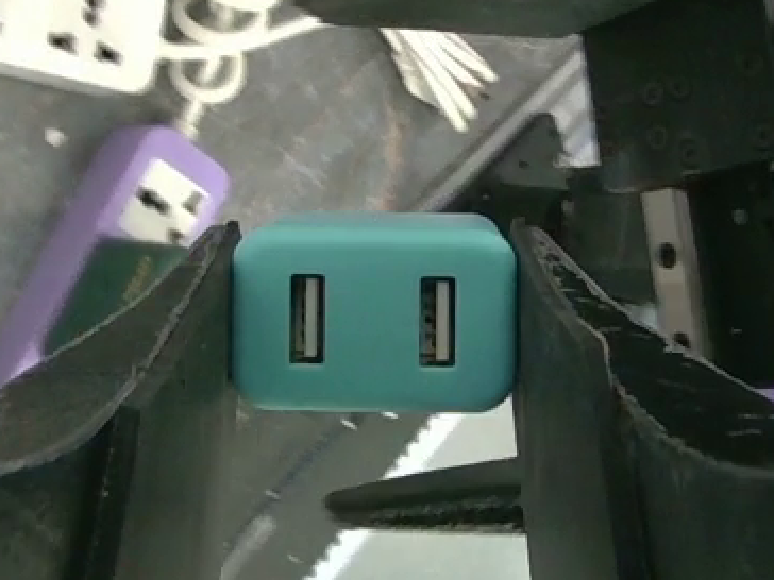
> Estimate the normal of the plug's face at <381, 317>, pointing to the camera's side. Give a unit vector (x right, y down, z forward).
[-0.04, 0.06, -1.00]
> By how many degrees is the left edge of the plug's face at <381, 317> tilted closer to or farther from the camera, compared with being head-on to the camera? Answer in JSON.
{"direction": "farther", "degrees": 3}
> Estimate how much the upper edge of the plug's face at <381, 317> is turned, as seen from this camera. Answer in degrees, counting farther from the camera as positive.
-5
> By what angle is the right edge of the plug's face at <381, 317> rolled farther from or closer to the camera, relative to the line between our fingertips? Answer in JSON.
{"direction": "closer", "degrees": 2}
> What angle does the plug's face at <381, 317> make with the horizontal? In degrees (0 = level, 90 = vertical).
49°
